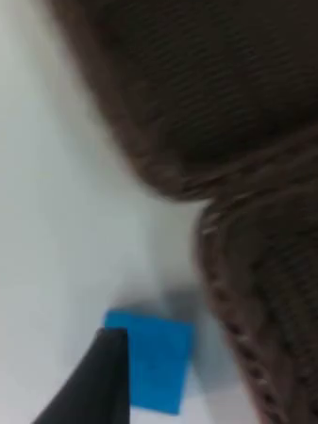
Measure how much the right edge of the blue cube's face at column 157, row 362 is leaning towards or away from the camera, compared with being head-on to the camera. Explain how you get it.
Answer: Normal (right, down, forward): [0.02, -0.18, -0.98]
Result: Away from the camera by 1 deg
